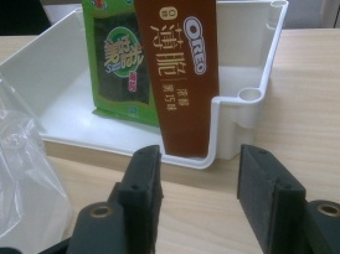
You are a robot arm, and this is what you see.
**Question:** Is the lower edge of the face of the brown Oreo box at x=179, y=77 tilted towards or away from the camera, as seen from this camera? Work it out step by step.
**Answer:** Normal (right, down, forward): x=-0.18, y=0.59, z=-0.79
Result: away from the camera

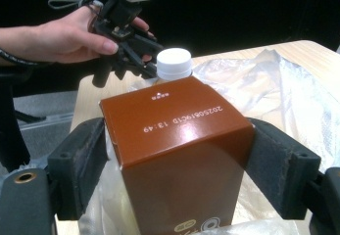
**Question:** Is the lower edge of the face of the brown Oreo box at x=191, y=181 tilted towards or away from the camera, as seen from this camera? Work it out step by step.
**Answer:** Normal (right, down, forward): x=0.41, y=0.51, z=-0.76
Result: away from the camera

